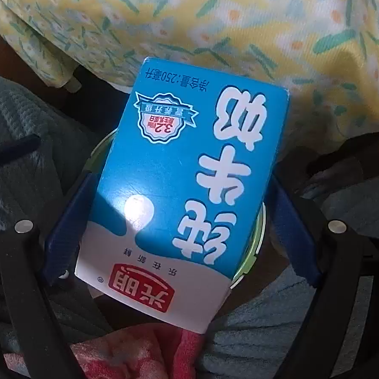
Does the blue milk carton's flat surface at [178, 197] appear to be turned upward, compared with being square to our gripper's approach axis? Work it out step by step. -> Normal (right, down, forward): [-0.20, 0.05, -0.98]
Fingers: [-0.04, -0.54, 0.84]
Result: Yes.
